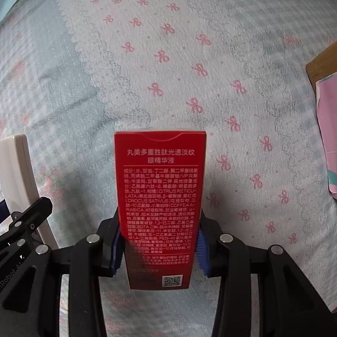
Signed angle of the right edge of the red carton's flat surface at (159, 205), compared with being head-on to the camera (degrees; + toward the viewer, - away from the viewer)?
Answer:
-1
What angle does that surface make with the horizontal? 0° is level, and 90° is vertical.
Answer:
12 deg
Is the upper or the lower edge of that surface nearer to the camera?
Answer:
Upper
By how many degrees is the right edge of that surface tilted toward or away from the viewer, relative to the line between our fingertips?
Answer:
0 deg
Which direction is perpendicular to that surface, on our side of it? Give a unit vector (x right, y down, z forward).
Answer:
x=0.06, y=0.24, z=-0.97
